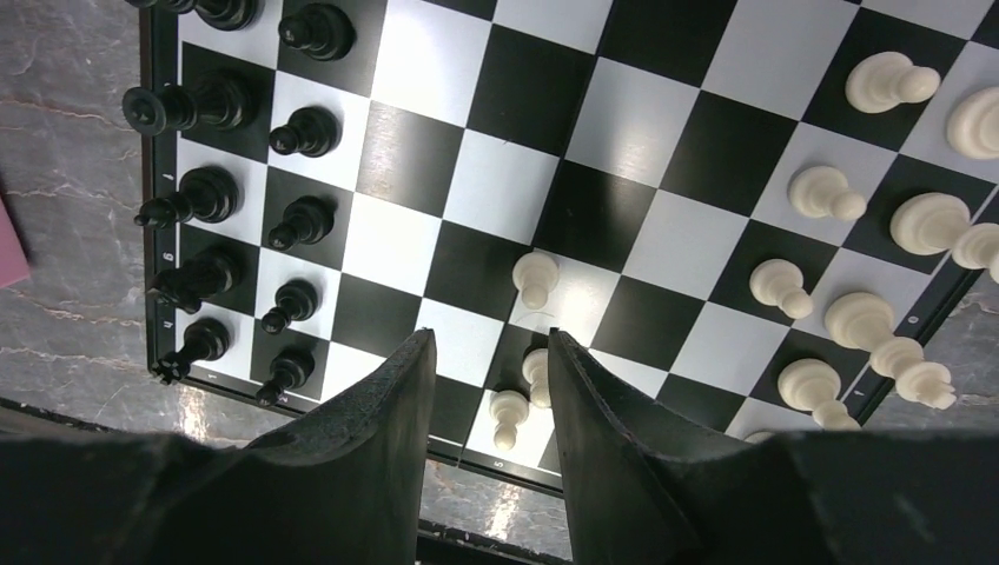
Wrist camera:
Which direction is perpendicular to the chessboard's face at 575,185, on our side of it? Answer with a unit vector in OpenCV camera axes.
x=-0.10, y=0.40, z=-0.91
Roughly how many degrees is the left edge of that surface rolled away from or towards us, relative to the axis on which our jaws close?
away by 7 degrees
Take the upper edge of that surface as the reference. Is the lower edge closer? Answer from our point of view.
no
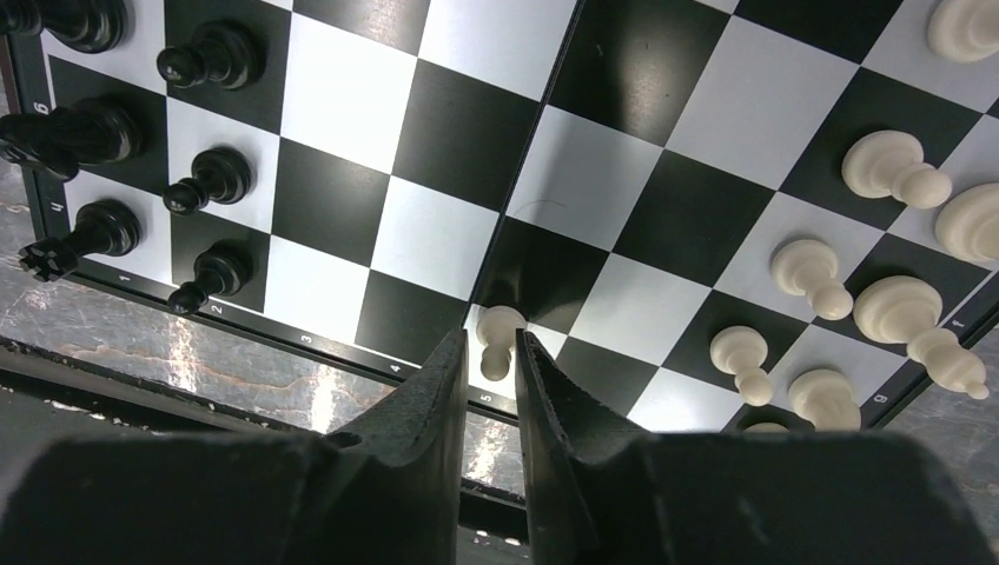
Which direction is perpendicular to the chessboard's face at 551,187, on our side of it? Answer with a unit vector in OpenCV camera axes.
x=-0.11, y=0.51, z=-0.85
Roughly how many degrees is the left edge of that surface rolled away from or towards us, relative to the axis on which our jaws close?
away by 7 degrees
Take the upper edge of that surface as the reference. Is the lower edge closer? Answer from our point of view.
no
